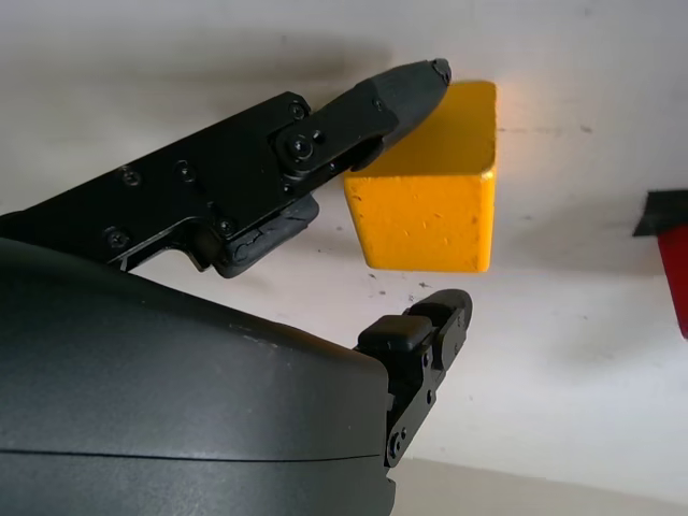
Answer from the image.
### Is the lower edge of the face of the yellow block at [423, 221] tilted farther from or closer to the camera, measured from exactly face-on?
farther

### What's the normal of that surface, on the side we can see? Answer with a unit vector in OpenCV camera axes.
(-0.19, 0.72, -0.67)

